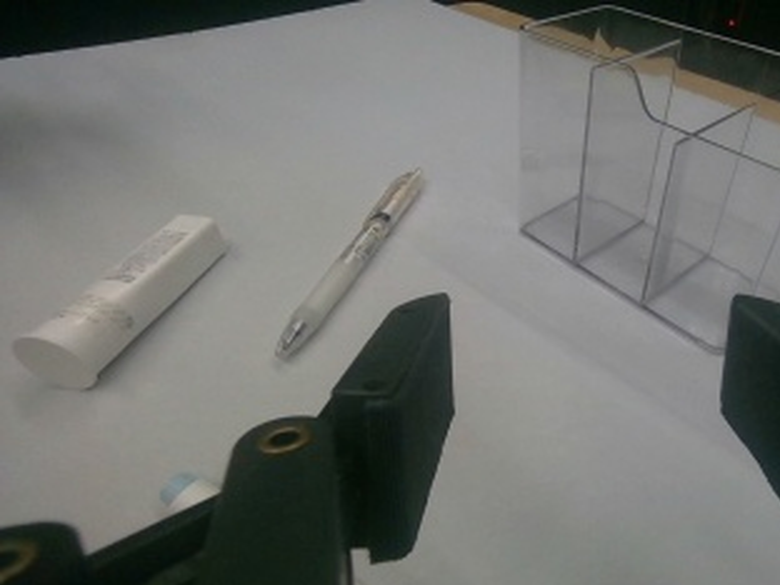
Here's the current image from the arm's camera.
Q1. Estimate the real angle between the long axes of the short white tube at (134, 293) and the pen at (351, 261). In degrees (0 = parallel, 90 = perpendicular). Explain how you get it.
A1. Ends: right (214, 221); left (40, 377)
Axis, left to right (right, down, forward): [0.31, -0.61, 0.73]
Other ends: upper (420, 171); lower (278, 356)
Other axis, lower to upper: [0.40, -0.64, 0.66]
Result: 7 deg

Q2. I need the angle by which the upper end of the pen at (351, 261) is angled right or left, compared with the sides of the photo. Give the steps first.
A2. Ends: upper (420, 171); lower (278, 356)
Result: Right by 38 deg

